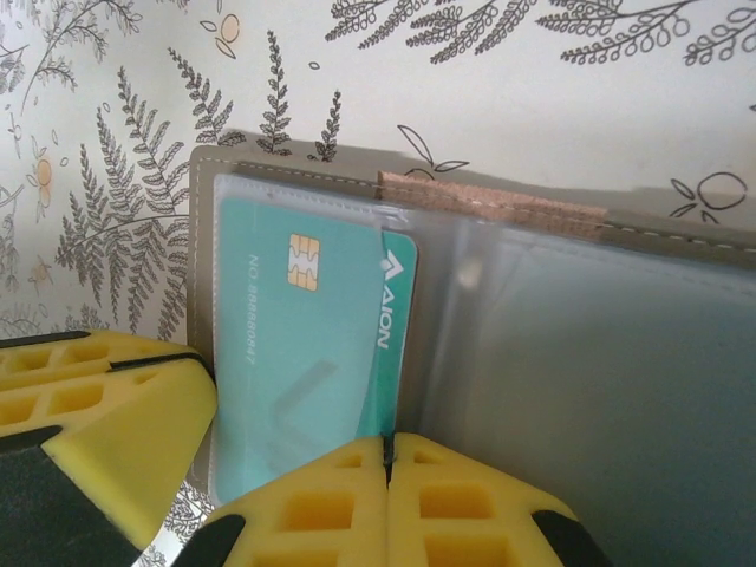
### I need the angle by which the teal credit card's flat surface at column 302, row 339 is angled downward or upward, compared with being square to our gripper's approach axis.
13° upward

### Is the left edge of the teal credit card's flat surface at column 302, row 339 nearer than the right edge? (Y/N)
N

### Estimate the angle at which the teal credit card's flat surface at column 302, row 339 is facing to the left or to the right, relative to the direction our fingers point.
34° to the left

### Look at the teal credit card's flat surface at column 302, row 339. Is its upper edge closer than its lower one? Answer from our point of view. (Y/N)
Y

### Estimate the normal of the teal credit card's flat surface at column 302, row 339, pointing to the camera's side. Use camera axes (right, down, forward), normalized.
(-0.54, 0.18, -0.82)

